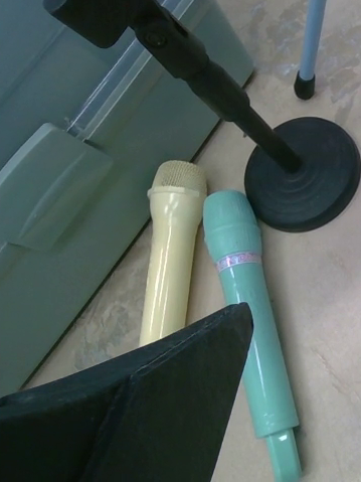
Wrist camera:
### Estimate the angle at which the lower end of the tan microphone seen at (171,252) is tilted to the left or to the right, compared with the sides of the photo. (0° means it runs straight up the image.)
5° to the left

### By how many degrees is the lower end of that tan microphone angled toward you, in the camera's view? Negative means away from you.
8

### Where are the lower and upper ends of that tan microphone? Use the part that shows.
(163,345) and (180,160)

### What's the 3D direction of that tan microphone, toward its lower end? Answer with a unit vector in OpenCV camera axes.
(-0.08, 0.98, -0.16)

